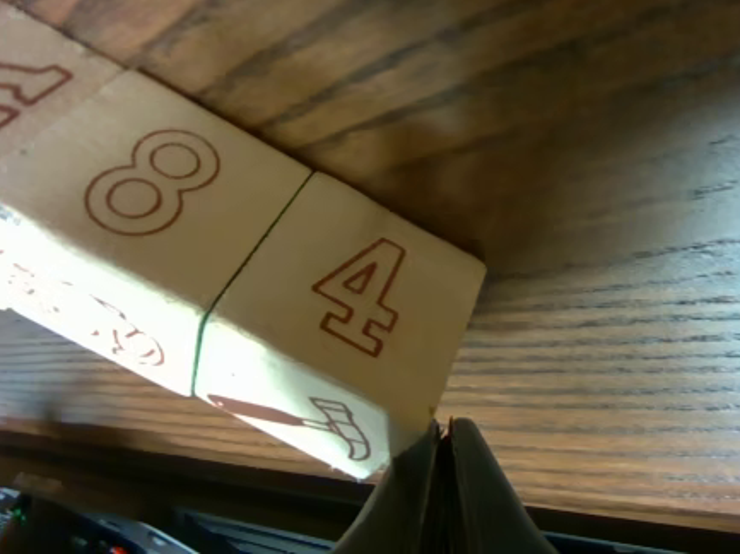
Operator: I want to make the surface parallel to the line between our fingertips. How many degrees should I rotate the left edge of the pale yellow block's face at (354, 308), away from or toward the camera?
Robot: turn it 19° away from the camera
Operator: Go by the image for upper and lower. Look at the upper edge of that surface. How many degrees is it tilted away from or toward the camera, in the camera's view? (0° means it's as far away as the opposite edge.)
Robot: 24° away from the camera
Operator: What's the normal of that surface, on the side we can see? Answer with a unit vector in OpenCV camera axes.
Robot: x=0.22, y=-0.44, z=-0.87
